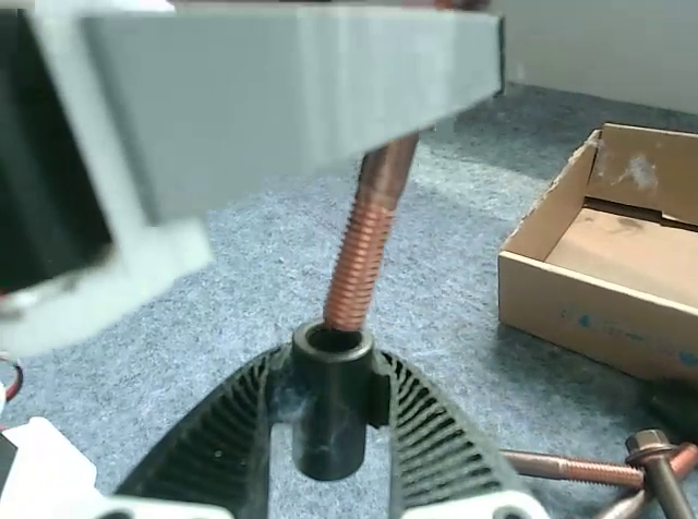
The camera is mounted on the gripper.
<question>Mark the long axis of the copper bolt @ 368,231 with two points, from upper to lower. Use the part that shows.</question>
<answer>399,129 and 338,330</answer>
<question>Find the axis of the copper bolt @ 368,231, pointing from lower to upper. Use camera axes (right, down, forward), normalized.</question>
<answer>x=0.26, y=-0.89, z=-0.37</answer>
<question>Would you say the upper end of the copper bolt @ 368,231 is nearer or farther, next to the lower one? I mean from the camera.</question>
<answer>Nearer.</answer>
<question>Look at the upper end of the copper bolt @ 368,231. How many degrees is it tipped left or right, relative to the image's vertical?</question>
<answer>17° right.</answer>
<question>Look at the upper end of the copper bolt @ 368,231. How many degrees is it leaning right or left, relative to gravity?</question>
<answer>29° right.</answer>
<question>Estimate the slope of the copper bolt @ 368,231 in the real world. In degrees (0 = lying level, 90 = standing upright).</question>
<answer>59°.</answer>
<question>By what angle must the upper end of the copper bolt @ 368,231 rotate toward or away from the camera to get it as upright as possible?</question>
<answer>Turn it 14° toward the camera.</answer>
